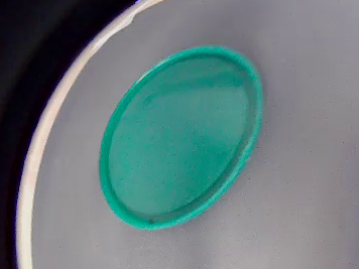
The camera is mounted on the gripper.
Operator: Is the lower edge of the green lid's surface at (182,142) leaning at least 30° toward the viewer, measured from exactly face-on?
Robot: No
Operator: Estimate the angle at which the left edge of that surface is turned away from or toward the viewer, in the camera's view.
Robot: 25° away
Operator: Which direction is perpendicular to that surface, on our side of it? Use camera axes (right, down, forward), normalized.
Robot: (-0.42, -0.31, -0.85)
